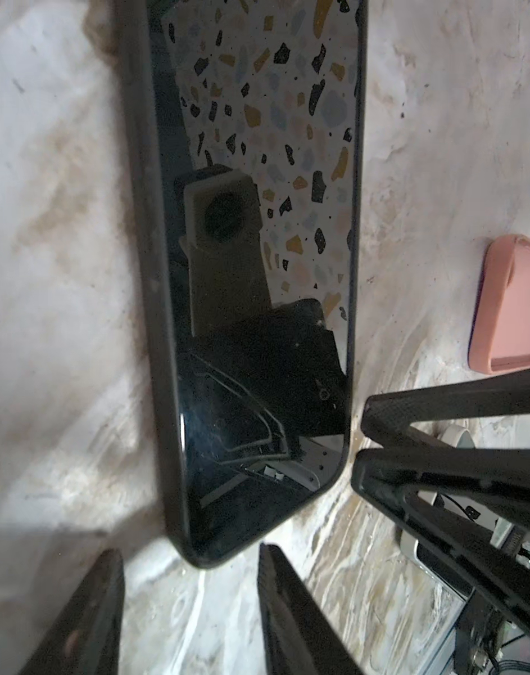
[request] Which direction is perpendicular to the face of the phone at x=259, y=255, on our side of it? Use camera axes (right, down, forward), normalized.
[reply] x=0.68, y=0.12, z=-0.72
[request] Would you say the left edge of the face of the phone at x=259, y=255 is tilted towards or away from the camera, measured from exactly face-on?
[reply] towards
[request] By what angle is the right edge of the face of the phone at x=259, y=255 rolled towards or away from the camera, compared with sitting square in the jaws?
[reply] 31 degrees away
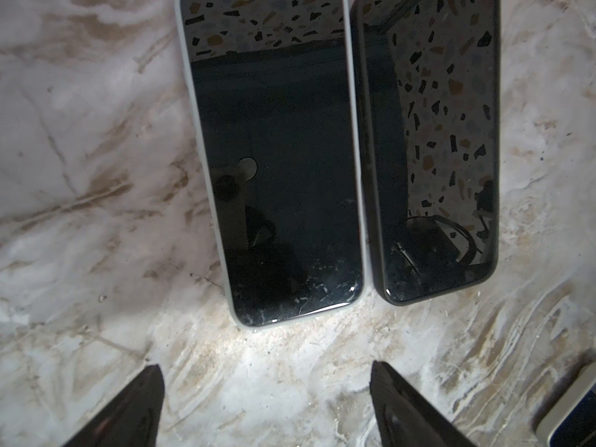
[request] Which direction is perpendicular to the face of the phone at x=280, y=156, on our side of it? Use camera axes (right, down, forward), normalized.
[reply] x=0.27, y=0.13, z=-0.95
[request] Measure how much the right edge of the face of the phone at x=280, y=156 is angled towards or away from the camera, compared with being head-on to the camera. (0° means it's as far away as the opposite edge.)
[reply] 12 degrees away
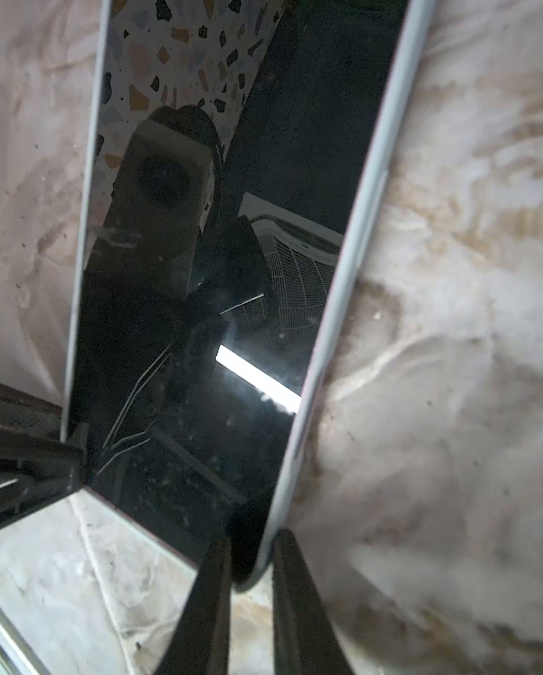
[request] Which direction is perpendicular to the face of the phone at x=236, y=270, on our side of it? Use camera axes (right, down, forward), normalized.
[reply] x=-0.39, y=0.10, z=-0.92
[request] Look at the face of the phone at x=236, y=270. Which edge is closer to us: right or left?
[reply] right
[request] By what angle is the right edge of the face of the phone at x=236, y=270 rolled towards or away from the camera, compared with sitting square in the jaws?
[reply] 26 degrees towards
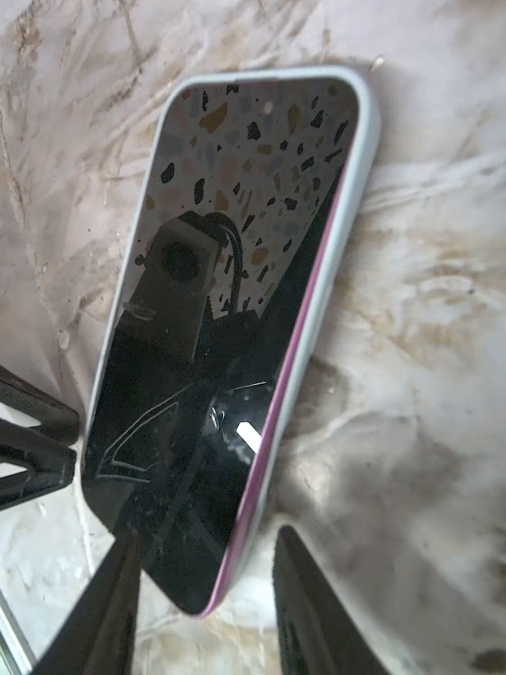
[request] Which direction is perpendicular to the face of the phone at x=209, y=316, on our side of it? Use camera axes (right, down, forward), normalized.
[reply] x=-0.50, y=-0.04, z=-0.86
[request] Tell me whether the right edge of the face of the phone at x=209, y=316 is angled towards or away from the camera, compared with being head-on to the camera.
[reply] towards
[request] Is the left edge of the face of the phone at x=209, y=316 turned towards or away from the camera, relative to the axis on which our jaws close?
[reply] away
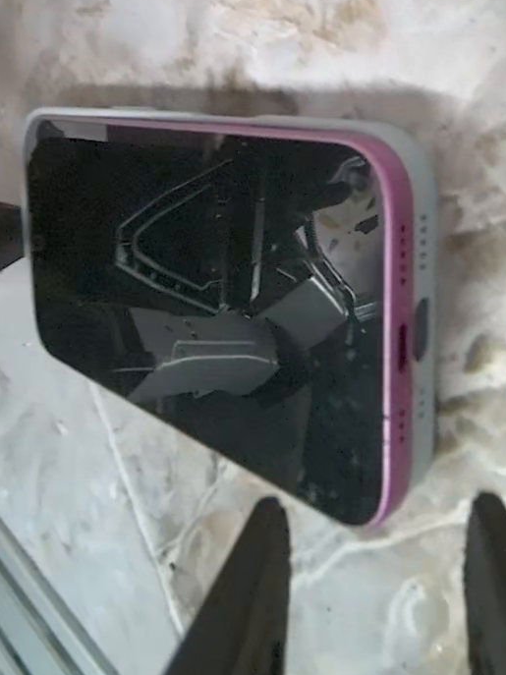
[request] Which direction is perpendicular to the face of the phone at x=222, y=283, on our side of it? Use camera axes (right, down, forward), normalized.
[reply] x=-0.74, y=0.23, z=-0.63
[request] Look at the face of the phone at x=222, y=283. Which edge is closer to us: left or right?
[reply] right
